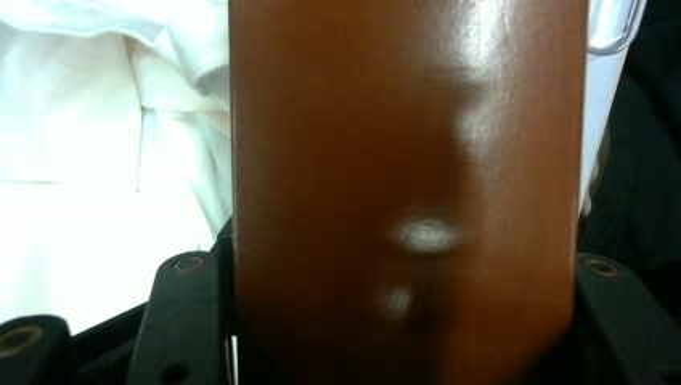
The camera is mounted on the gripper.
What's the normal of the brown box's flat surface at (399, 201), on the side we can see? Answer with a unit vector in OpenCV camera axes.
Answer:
(-0.08, 0.11, -0.99)
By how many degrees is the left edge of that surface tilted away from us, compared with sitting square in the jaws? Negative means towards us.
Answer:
4
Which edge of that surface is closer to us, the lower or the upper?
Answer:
the upper edge
